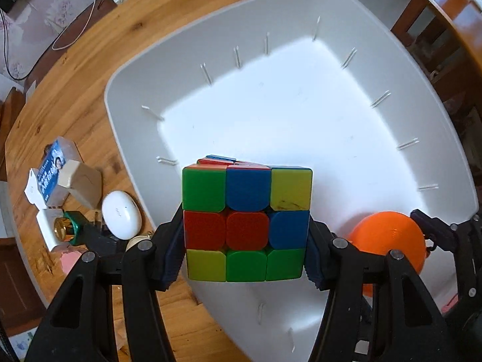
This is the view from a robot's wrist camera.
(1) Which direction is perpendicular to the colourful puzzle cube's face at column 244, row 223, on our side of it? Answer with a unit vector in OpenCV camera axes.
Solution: x=0.02, y=0.14, z=-0.99
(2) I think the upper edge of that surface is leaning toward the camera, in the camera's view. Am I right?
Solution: yes
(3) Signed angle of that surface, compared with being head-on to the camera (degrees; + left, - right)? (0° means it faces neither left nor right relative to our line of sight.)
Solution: -2
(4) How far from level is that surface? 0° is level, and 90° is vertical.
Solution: 12°
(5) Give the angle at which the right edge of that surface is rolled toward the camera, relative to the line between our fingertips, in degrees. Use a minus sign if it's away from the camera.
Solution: 0
